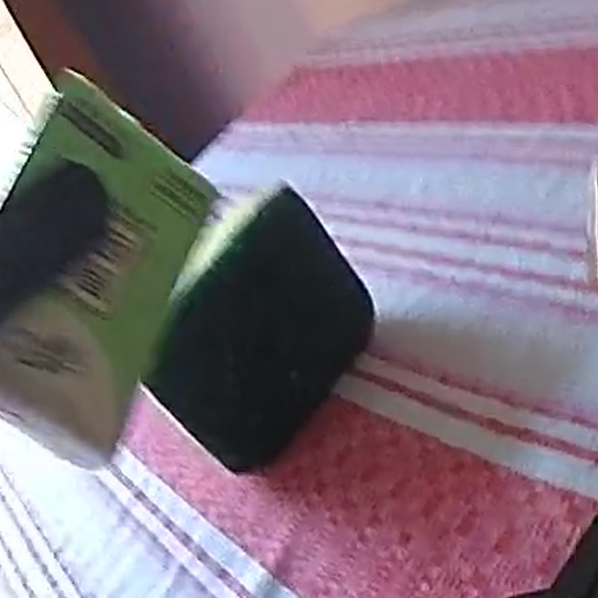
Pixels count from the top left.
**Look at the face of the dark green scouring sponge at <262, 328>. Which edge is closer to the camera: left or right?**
The left edge.

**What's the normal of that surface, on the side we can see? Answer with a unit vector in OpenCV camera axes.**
[0.35, 0.12, -0.93]

